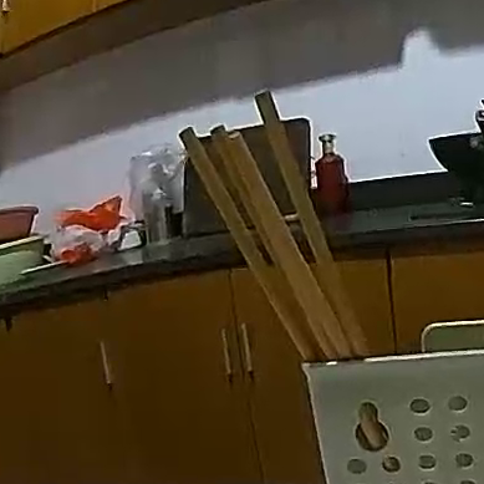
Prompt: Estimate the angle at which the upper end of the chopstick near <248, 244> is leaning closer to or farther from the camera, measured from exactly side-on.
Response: closer to the camera by 3 degrees

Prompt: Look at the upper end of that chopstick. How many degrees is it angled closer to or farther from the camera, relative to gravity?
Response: closer to the camera by 1 degree

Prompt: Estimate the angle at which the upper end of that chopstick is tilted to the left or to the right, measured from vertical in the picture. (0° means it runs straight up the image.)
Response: to the left by 29 degrees

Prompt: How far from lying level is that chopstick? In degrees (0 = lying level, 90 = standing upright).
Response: 67 degrees

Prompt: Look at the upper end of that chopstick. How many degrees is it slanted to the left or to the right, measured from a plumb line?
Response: to the left by 23 degrees

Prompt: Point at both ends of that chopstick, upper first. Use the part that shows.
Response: <186, 128> and <315, 360>

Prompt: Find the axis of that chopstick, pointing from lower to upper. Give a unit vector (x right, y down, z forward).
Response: [-0.51, -0.86, -0.05]

